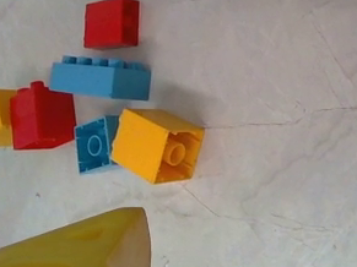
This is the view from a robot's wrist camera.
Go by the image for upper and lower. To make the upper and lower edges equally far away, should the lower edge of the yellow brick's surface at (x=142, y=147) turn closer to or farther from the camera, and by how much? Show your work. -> Normal (right, down, forward): (-0.67, 0.00, -0.74)
Result: turn it closer to the camera by 1 degree
